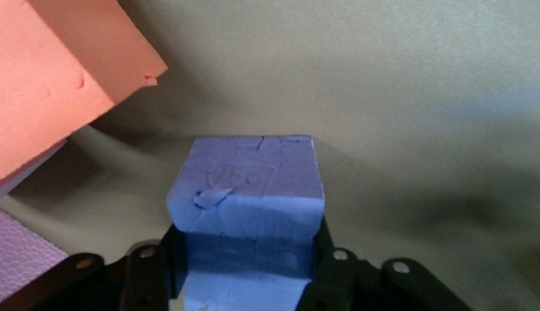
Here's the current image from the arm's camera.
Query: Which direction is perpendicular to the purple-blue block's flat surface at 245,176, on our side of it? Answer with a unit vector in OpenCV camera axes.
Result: (-0.01, -0.88, -0.47)
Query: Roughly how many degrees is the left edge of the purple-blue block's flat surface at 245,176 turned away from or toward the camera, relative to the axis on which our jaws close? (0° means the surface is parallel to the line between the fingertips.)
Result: 1° toward
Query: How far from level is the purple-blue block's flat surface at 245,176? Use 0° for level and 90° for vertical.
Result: 88°
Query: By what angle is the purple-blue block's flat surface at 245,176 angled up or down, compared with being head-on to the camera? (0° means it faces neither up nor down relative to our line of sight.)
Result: 58° up
